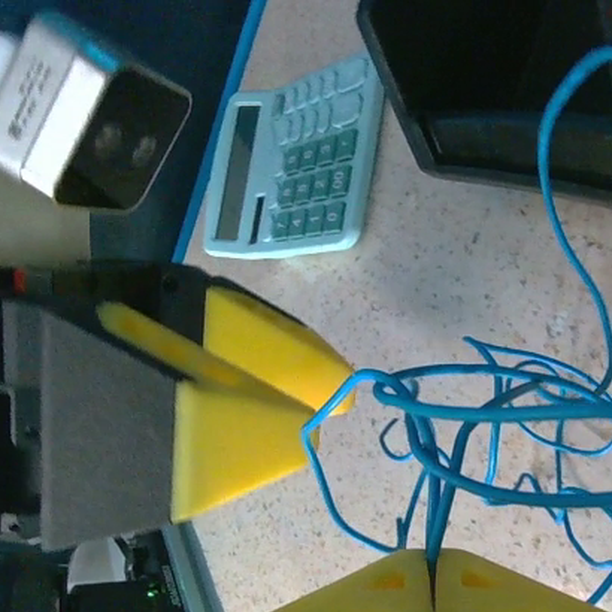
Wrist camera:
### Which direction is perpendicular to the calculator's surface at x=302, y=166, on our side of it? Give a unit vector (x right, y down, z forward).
[-0.78, -0.21, -0.59]

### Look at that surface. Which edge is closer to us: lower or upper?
The lower edge

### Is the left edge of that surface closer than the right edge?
No

